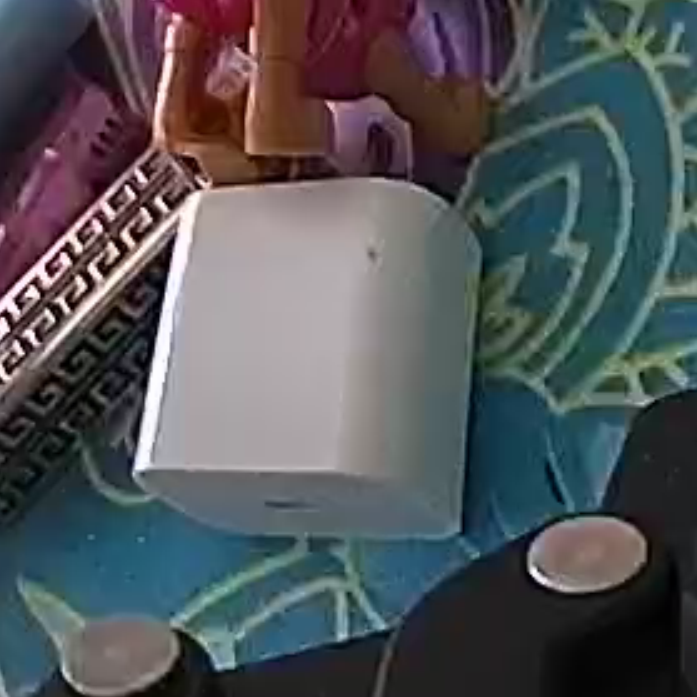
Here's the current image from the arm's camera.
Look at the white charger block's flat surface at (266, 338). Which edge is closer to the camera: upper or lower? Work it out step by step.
Normal (right, down, forward): (-0.46, -0.37, -0.81)
Result: Lower.
